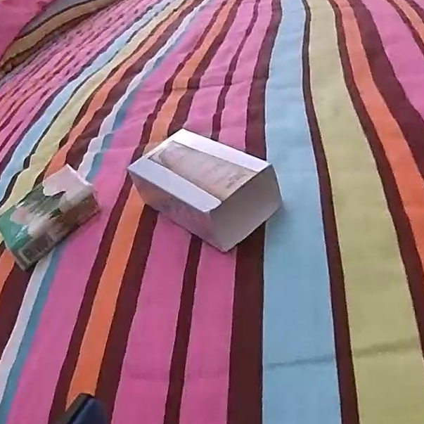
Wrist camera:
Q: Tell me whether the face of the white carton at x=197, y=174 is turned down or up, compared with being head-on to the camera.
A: Up
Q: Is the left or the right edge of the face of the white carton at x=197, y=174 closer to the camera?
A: Right
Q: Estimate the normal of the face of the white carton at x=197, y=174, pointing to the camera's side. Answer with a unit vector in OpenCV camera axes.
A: x=-0.31, y=-0.71, z=-0.63
